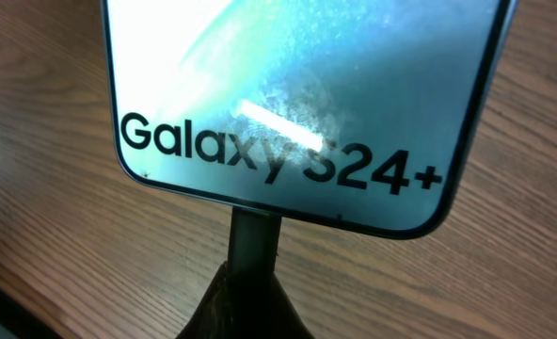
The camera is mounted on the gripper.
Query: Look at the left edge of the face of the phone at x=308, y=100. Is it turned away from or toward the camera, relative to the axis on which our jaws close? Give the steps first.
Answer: Normal (right, down, forward): x=-0.20, y=0.29, z=-0.94
Line between the fingertips: x=1.00, y=0.01, z=0.08
Result: away from the camera
